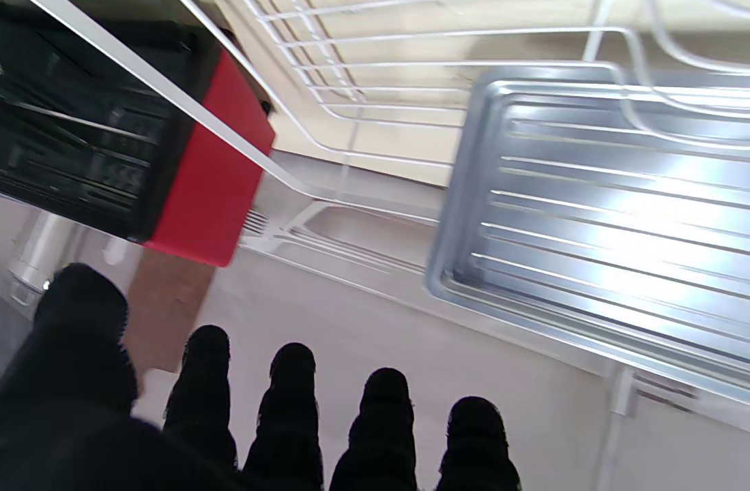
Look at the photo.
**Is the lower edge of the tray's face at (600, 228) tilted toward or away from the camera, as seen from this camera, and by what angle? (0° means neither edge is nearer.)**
away by 6°

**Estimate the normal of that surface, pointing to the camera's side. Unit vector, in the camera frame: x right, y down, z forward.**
[-0.34, 0.14, -0.93]

